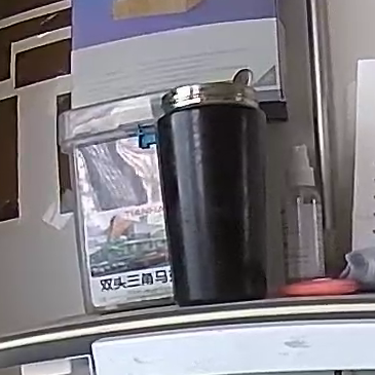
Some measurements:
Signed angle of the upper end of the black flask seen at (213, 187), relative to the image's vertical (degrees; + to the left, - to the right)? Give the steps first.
Ends: upper (206, 71); lower (221, 304)
Result: 4
